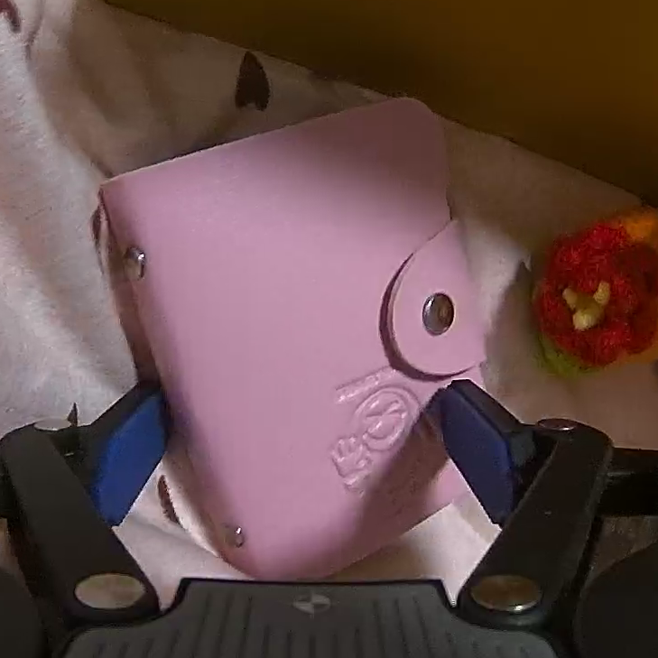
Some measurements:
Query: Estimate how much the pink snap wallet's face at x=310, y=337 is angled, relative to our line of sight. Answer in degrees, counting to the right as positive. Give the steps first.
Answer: Normal (right, down, forward): (0.41, 0.12, -0.91)
Result: 23
